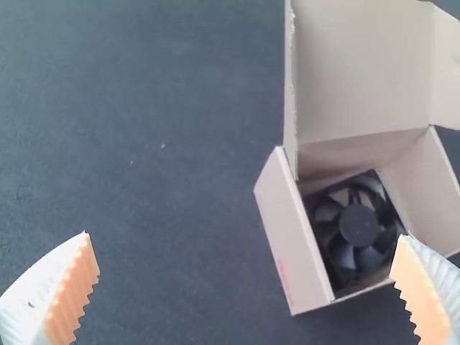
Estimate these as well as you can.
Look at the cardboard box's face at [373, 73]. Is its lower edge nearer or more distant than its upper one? More distant.
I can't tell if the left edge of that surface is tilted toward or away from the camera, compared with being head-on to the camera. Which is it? Toward.
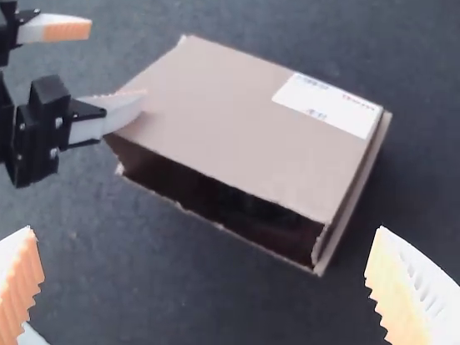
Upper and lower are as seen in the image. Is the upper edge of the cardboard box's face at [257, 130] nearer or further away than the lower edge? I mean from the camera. Further away.
